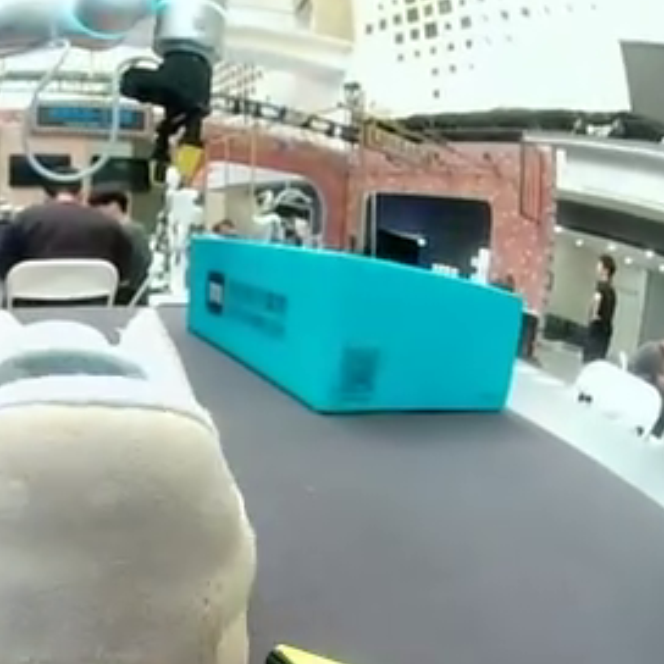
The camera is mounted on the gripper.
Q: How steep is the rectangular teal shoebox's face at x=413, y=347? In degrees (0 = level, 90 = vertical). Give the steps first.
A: Normal (right, down, forward): (0.57, 0.21, -0.79)
Up: (0.16, -0.98, -0.15)
Result: 90°
